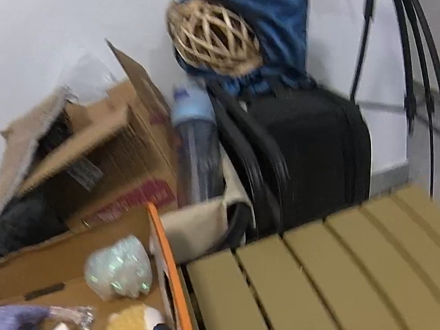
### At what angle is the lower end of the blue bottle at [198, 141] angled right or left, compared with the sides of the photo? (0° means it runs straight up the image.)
9° right

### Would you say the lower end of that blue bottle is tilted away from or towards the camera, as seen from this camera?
towards

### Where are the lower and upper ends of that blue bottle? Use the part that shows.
[206, 203] and [187, 79]

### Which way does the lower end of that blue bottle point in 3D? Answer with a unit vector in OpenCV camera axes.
x=0.13, y=0.93, z=-0.35

